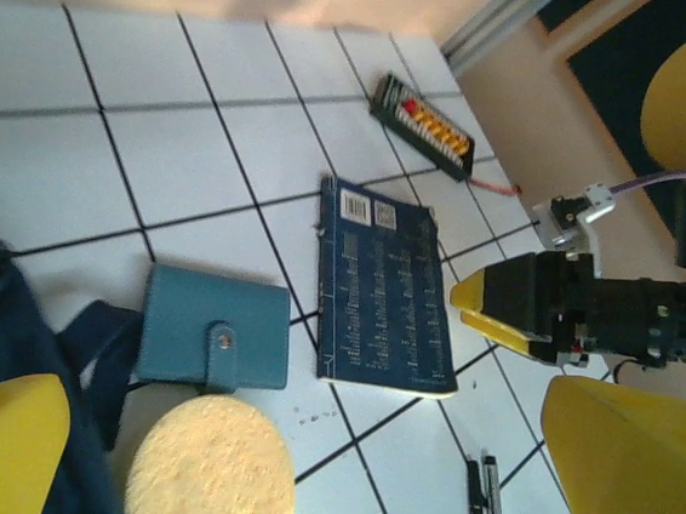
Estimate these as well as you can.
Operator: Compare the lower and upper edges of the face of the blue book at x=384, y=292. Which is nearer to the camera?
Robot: Lower
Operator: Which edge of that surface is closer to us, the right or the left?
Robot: Left
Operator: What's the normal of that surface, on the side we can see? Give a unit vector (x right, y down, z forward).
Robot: (0.56, -0.34, -0.75)
